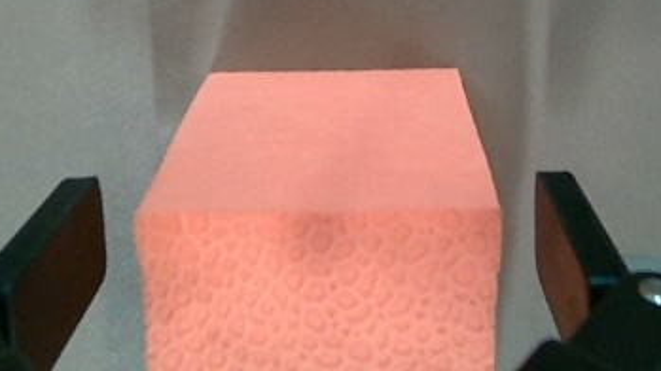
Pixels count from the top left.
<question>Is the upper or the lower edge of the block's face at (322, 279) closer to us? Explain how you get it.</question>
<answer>Normal (right, down, forward): [-0.08, 0.46, -0.88]
Result: The upper edge</answer>
